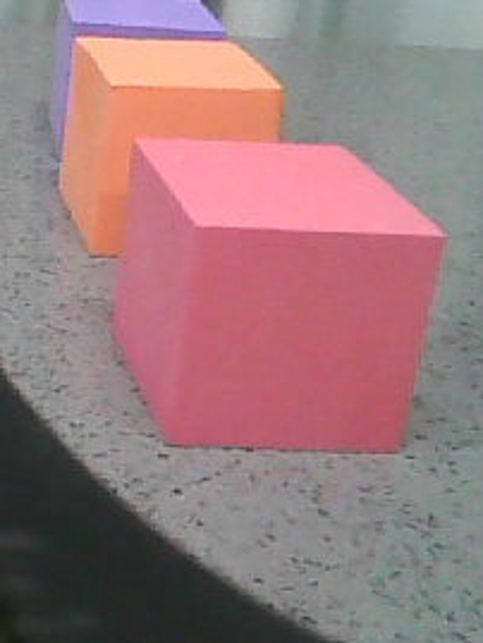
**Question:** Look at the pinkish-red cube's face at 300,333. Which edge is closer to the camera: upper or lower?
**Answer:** upper

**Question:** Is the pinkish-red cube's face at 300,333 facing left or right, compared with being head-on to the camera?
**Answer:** right

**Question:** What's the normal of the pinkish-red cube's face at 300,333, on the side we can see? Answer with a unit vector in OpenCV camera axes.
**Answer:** [0.27, 0.48, -0.84]

